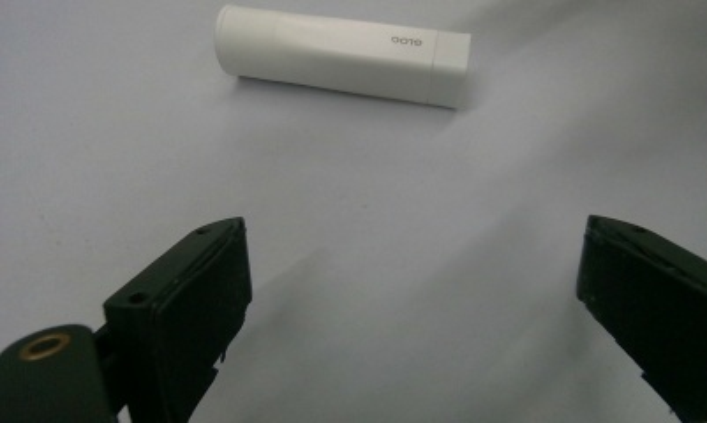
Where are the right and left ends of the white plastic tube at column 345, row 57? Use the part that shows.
column 466, row 74 and column 215, row 39
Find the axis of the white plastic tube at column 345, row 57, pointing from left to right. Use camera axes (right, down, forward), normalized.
x=0.97, y=0.18, z=-0.14
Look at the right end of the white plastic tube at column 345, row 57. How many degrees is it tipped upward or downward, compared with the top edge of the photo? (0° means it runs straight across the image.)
Downward by 8 degrees.
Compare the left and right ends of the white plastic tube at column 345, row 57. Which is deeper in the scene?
The left end.
